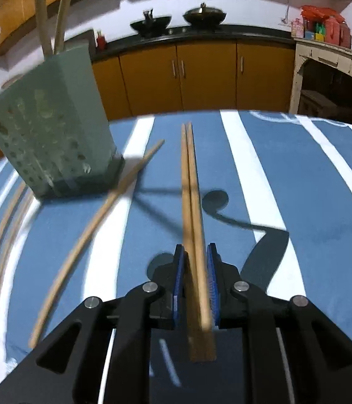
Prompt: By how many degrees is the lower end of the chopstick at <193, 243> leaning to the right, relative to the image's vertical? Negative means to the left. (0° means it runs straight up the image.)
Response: 4

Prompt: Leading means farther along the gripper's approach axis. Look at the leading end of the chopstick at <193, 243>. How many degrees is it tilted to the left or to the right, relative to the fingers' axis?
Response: 5 degrees to the left

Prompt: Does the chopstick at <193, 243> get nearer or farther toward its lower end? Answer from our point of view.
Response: nearer

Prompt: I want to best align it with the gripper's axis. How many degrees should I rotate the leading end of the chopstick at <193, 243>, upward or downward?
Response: turn it 34 degrees downward

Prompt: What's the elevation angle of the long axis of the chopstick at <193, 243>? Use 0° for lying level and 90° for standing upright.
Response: 1 degree

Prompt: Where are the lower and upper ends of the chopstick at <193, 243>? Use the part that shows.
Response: <202, 361> and <186, 123>

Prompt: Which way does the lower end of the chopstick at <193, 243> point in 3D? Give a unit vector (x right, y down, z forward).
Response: x=0.00, y=0.75, z=-0.66

